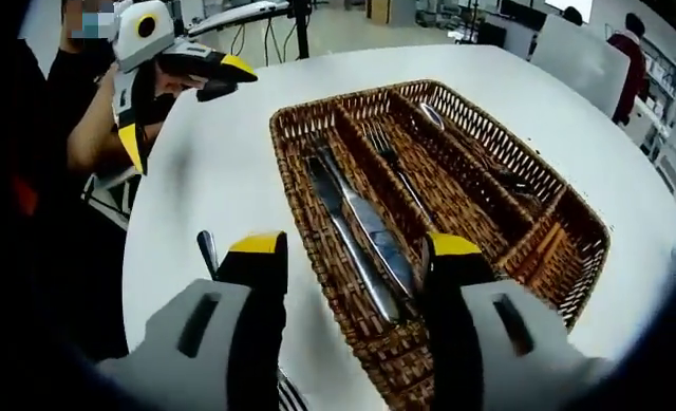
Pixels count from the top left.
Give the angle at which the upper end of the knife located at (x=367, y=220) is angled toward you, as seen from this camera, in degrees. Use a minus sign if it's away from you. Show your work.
Ends: upper (x=318, y=144); lower (x=419, y=294)
Axis, lower to upper (right, down, forward): [-0.42, -0.73, 0.54]
Result: -30

